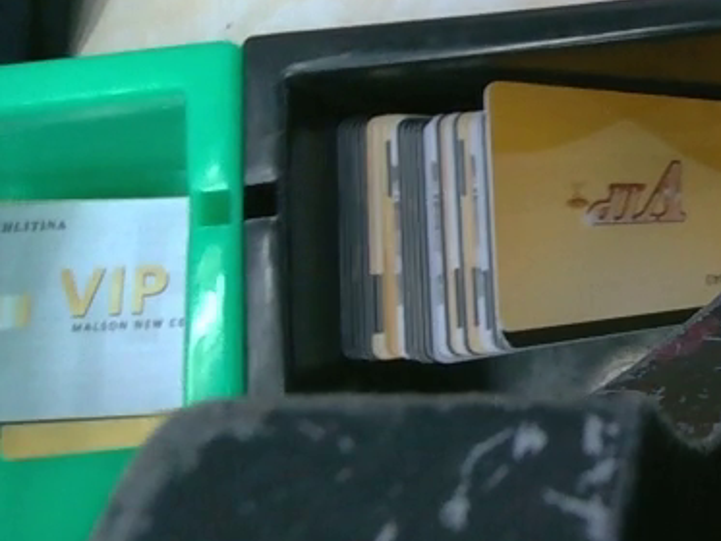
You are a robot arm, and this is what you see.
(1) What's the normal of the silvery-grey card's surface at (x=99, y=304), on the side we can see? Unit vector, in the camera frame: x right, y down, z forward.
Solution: x=-0.46, y=0.01, z=-0.89
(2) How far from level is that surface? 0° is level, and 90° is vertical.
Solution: 2 deg
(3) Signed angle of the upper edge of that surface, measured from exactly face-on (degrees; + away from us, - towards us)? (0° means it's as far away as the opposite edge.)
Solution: -2
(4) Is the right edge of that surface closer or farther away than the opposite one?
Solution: closer
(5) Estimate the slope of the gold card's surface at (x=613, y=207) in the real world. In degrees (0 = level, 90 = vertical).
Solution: 21 deg
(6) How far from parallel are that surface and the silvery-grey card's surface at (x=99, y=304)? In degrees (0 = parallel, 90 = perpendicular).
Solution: 21 deg
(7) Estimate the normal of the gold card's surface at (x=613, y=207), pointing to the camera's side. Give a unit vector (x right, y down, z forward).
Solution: x=-0.11, y=0.01, z=-0.99
